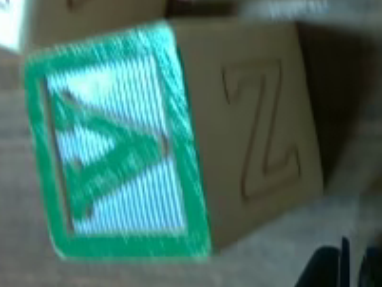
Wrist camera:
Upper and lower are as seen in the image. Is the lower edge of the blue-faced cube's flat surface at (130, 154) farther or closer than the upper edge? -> Farther
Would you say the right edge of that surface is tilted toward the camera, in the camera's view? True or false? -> True
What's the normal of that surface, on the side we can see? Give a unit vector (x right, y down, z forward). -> x=-0.63, y=0.23, z=-0.74
